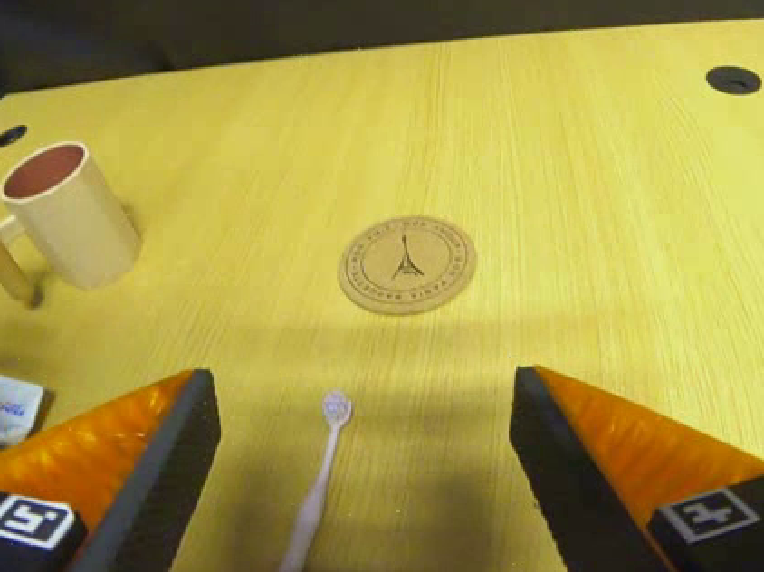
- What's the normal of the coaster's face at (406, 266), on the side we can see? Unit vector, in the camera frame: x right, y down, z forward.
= [-0.19, -0.59, -0.78]
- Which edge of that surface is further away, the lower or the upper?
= Upper.
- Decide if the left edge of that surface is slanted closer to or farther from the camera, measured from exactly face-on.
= Farther.
